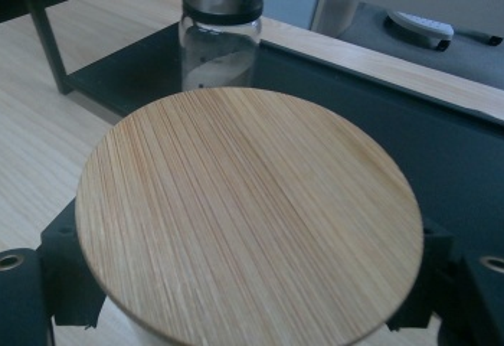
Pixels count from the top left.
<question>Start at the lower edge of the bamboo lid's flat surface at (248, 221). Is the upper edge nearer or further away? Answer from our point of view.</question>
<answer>further away</answer>
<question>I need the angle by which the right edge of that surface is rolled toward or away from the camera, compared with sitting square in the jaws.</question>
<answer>0 deg</answer>
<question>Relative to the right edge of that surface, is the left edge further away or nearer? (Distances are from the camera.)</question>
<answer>nearer</answer>
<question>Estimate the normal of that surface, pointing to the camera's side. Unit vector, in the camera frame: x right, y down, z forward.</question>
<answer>[0.12, -0.65, -0.75]</answer>
